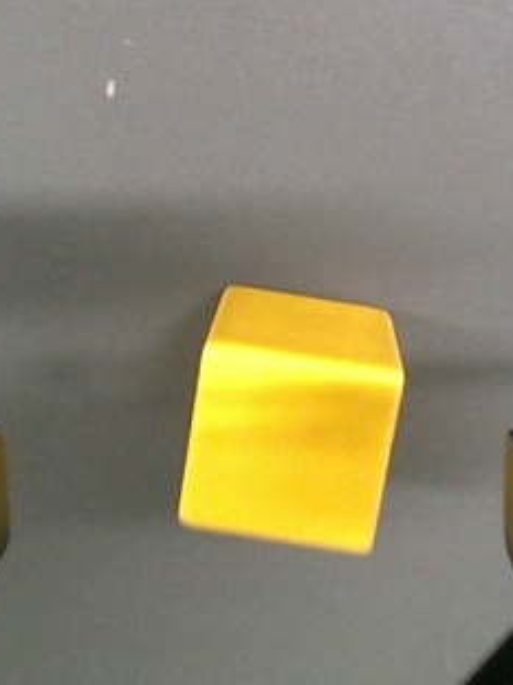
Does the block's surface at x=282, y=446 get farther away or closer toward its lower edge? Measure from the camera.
farther away
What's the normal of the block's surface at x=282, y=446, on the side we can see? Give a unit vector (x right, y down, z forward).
x=-0.04, y=0.34, z=-0.94
